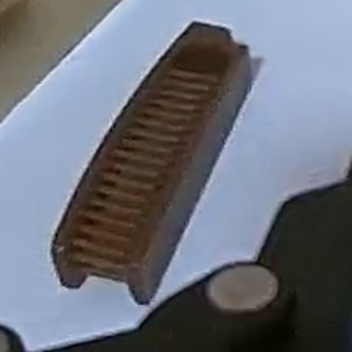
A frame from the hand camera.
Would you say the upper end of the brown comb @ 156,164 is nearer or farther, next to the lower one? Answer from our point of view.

farther

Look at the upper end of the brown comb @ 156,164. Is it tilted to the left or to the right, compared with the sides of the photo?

right

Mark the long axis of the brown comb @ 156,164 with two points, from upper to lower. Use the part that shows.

230,28 and 85,301

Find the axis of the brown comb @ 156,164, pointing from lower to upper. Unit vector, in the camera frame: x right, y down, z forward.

[0.35, -0.67, 0.66]

